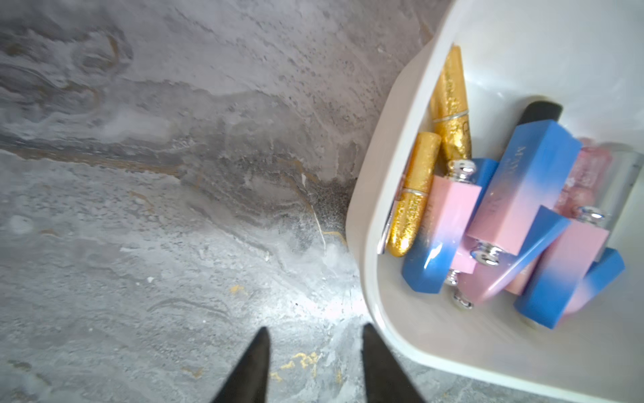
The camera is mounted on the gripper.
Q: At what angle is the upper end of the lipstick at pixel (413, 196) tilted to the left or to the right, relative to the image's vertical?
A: 16° right
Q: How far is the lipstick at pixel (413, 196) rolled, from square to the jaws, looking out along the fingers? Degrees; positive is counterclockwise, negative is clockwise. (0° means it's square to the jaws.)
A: -15
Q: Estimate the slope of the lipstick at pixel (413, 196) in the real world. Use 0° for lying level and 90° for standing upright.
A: 1°
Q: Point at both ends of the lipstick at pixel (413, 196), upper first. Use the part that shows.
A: (432, 132) and (395, 256)
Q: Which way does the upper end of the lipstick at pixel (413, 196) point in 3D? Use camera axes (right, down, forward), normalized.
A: (0.25, -0.96, -0.12)
